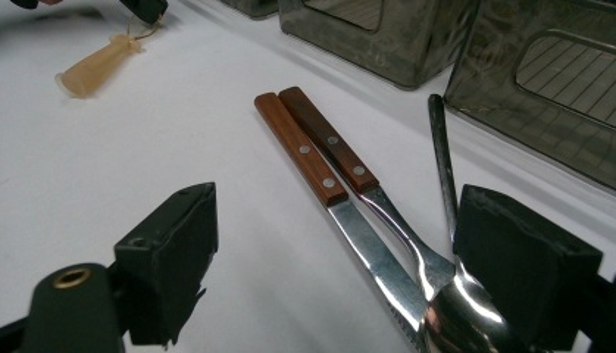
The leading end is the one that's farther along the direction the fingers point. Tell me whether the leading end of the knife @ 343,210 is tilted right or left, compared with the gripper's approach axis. Left
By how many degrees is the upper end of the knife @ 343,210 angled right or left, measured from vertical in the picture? Left by 35°
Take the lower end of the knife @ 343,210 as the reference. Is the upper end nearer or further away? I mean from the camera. Further away
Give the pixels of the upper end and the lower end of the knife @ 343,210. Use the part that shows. 261,94 and 437,344
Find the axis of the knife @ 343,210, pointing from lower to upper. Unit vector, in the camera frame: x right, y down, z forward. (-0.47, -0.70, 0.54)
